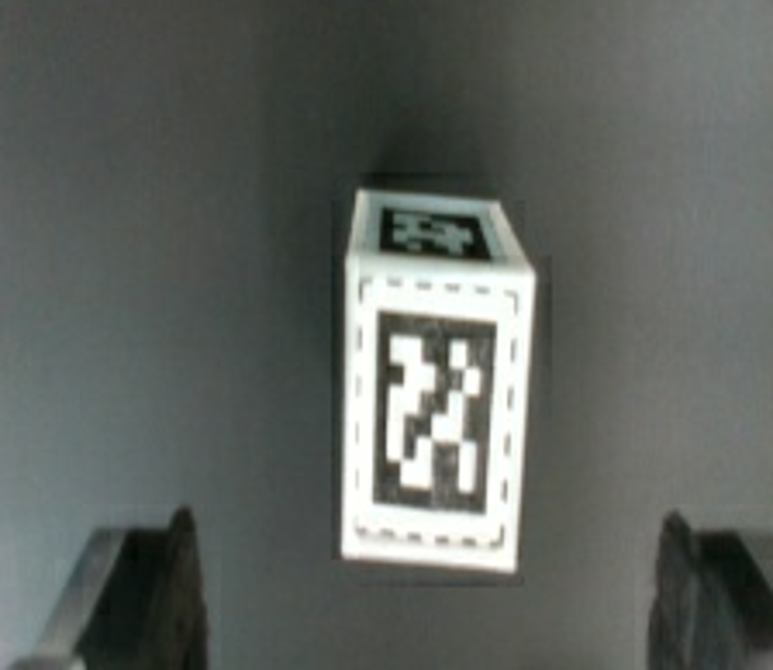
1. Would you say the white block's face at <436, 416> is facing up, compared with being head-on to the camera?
no
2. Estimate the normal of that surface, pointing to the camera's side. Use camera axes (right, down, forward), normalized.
x=-0.01, y=0.30, z=-0.95
